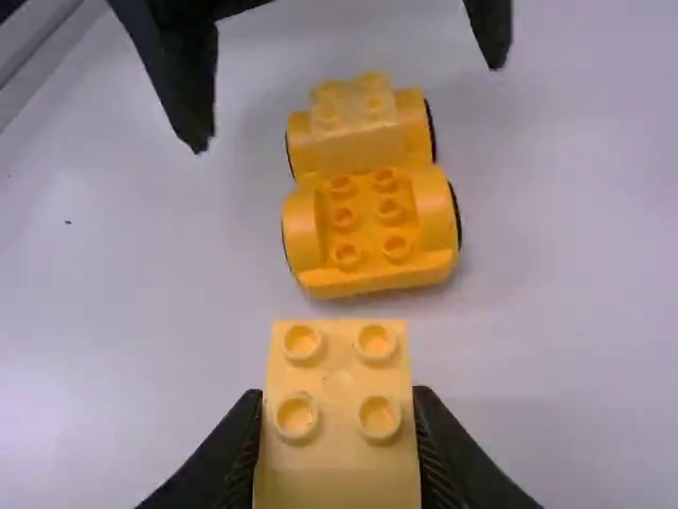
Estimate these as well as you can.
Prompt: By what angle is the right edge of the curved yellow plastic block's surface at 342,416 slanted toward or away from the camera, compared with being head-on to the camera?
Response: 0°.

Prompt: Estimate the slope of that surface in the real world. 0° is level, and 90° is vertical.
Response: 11°.

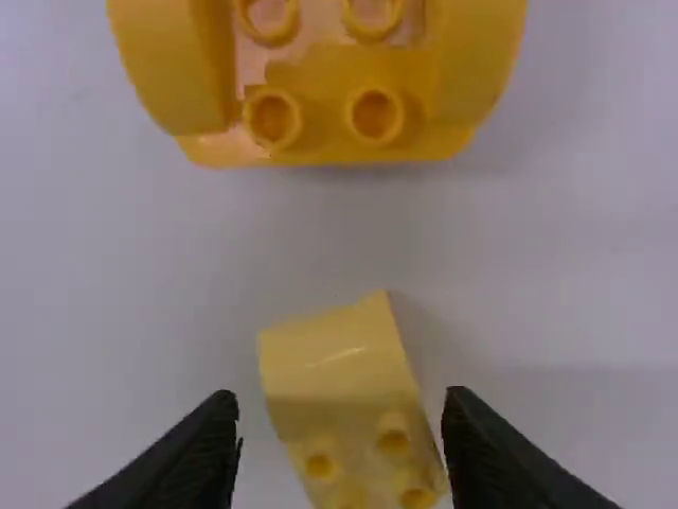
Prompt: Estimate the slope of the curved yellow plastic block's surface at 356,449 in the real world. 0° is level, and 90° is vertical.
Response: 5°.

